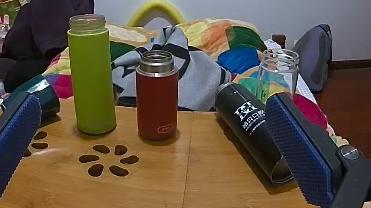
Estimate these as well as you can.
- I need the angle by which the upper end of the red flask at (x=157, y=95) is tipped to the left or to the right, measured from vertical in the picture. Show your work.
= Ends: upper (x=157, y=50); lower (x=157, y=140)
Result: 0 degrees
